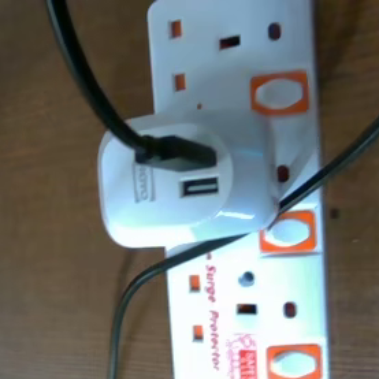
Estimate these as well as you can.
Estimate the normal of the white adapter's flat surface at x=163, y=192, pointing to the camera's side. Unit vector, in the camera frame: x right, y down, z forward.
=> (-0.38, 0.05, -0.92)
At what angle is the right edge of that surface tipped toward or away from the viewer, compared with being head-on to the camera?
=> 26° toward
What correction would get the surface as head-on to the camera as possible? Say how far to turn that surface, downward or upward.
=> turn it 4° up
